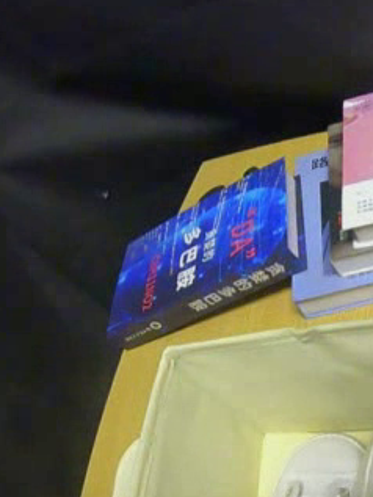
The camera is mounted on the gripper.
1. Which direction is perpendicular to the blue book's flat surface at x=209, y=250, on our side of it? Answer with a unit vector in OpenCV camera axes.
[-0.65, -0.57, -0.51]
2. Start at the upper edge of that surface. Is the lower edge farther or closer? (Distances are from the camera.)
closer
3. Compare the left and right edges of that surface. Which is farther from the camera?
left
